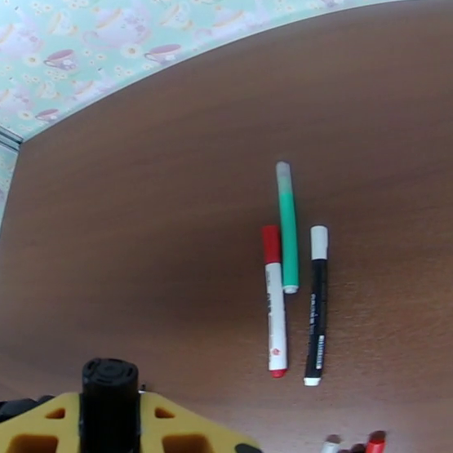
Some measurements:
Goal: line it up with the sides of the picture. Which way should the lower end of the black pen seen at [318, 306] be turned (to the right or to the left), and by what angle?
Turn it right by 2°.
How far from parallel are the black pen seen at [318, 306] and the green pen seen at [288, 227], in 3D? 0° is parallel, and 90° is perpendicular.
2°.
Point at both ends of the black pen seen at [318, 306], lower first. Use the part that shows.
[311, 385] and [317, 225]
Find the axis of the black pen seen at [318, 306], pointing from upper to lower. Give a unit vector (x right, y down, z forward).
[-0.03, 0.94, -0.33]
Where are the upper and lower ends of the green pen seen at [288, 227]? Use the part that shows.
[281, 161] and [291, 293]
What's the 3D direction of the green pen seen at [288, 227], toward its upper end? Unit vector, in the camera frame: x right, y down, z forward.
[-0.01, -0.94, 0.35]
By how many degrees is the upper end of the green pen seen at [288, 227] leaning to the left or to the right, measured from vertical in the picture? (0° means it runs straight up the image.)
Left by 4°.
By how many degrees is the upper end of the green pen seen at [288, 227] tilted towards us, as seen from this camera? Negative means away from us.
-20
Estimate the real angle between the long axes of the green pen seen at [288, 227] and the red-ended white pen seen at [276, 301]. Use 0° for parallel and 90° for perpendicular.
4°.
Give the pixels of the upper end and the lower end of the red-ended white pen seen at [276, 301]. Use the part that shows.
[268, 225] and [277, 377]
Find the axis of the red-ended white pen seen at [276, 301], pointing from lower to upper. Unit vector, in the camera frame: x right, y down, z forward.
[-0.08, -0.92, 0.38]
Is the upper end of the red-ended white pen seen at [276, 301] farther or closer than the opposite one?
Farther.
